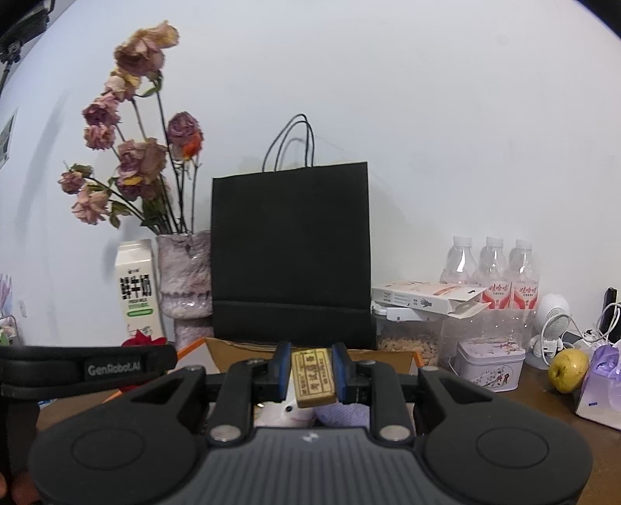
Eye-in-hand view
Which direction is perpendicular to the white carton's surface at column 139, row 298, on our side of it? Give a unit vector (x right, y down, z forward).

x=0.42, y=0.04, z=-0.91

